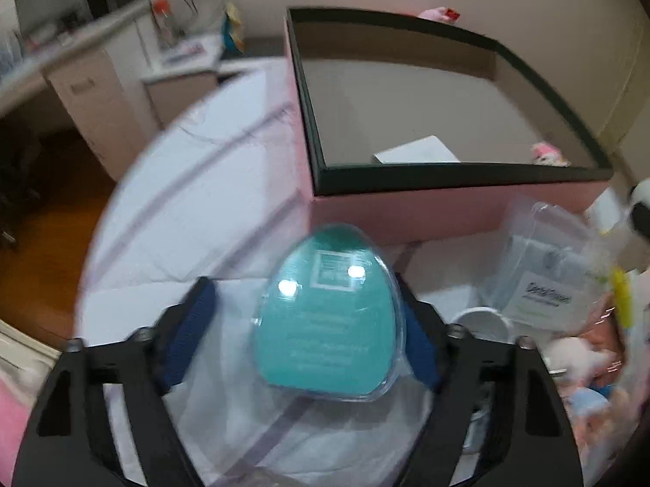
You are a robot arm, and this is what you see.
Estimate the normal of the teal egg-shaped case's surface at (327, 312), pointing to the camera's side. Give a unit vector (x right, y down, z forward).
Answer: [0.01, -0.49, -0.87]
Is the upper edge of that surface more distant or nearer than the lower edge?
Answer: more distant
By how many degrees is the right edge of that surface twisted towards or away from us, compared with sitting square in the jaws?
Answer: towards by 5°
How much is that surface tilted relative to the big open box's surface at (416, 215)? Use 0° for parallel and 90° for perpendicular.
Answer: 88°
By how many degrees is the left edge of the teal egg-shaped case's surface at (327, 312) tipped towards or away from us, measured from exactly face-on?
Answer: towards by 1°
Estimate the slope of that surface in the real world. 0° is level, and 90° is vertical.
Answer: 5°
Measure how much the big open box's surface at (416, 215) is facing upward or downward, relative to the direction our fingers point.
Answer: down by 39°
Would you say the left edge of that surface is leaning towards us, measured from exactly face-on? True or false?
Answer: true
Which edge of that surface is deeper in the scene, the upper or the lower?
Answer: lower
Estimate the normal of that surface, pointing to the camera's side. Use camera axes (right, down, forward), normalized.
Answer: [0.12, 0.88, -0.46]
